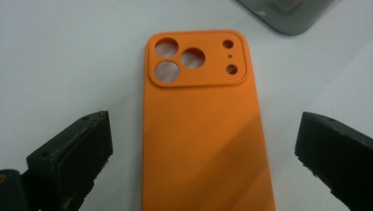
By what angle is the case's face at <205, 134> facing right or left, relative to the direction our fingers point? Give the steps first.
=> Normal (right, down, forward): x=0.00, y=-0.27, z=-0.96
Fingers: x=0.00, y=-0.30, z=0.95
Result: 0 deg
